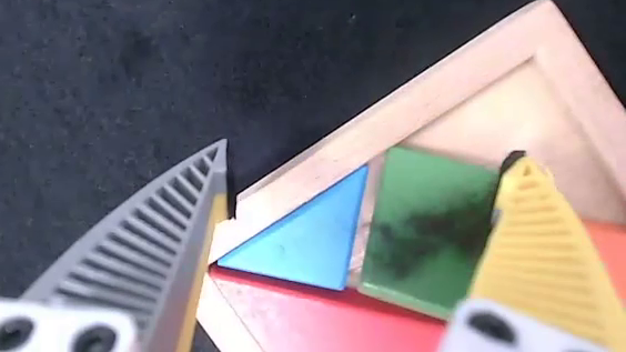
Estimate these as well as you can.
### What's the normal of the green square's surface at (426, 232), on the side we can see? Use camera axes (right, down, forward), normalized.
[-0.03, 0.30, -0.96]

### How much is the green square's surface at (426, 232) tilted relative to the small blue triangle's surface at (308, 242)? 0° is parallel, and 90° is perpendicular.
3°.

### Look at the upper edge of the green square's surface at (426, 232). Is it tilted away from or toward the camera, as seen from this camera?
Toward the camera.

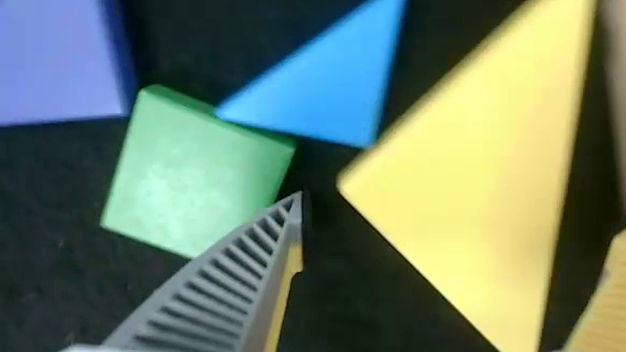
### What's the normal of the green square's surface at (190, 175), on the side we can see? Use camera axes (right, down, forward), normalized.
[-0.09, 0.35, -0.93]

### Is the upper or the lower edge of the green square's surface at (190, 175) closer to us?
The upper edge.

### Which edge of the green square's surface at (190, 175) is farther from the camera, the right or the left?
The left edge.

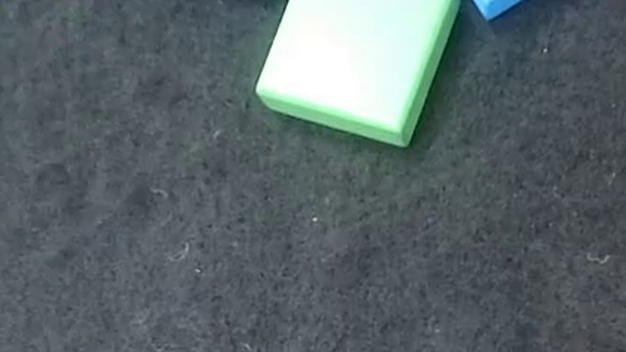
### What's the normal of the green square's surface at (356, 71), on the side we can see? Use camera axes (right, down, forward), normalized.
[-0.33, -0.33, -0.89]

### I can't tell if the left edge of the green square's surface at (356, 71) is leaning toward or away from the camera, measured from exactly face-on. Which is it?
Away from the camera.

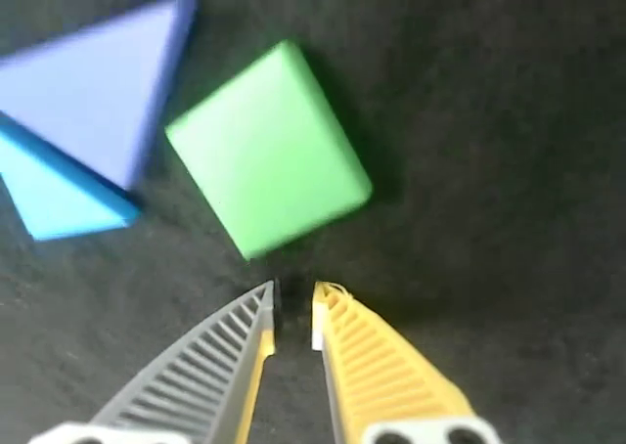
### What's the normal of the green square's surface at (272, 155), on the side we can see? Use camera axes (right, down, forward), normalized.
[-0.26, 0.36, -0.89]

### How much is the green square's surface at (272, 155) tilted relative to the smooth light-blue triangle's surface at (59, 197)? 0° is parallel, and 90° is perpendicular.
2°.

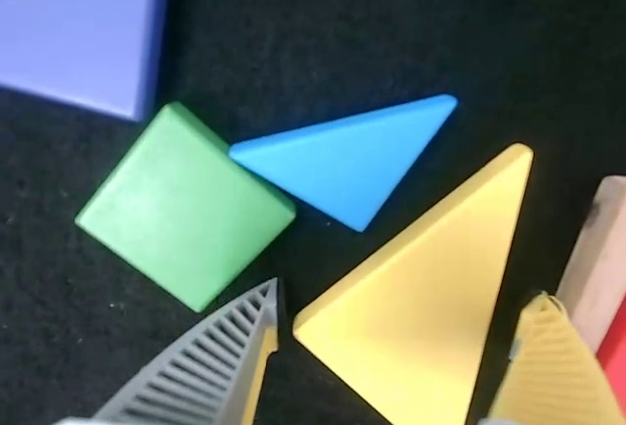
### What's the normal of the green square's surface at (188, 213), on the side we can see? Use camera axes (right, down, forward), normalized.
[0.01, 0.36, -0.93]

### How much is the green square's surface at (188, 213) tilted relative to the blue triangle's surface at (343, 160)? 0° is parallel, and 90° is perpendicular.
0°.

